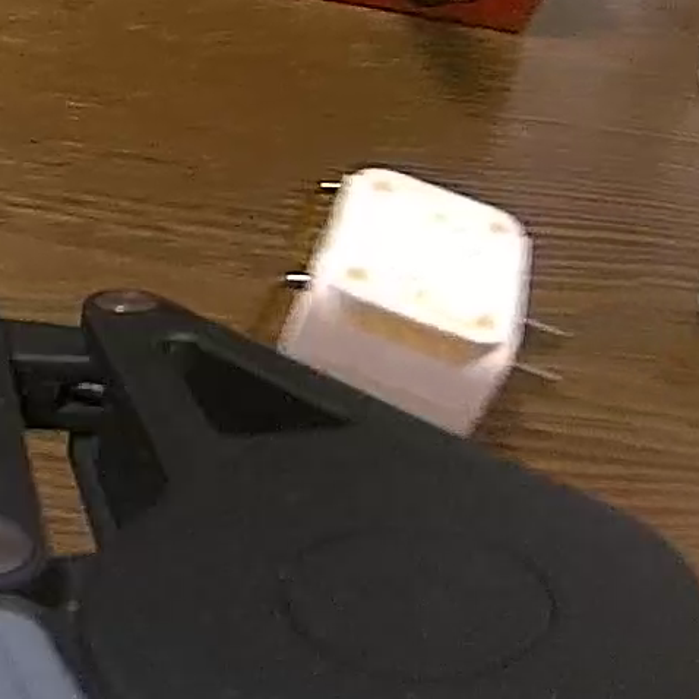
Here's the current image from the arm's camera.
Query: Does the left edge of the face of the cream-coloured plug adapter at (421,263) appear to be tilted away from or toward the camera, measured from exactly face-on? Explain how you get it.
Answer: Normal (right, down, forward): (0.32, -0.62, -0.71)
Result: toward the camera
